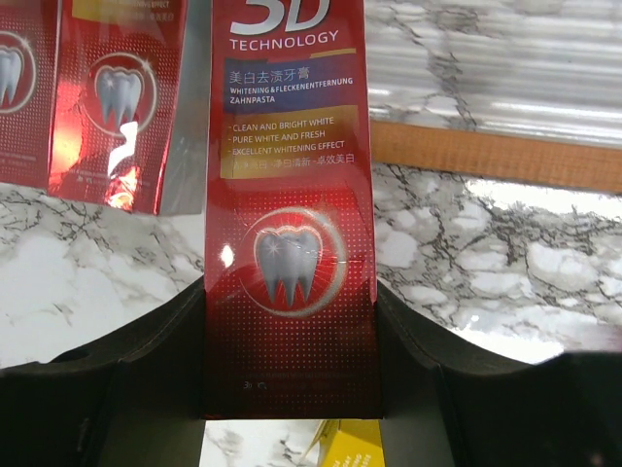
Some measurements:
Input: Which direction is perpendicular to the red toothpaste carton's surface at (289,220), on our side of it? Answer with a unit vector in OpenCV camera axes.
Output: (-0.08, -0.17, -0.98)
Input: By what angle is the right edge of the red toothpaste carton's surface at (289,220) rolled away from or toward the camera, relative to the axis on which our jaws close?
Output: toward the camera by 4°
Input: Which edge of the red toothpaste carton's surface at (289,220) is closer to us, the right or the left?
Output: the right edge
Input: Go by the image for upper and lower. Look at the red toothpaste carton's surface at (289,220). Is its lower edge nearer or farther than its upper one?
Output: nearer
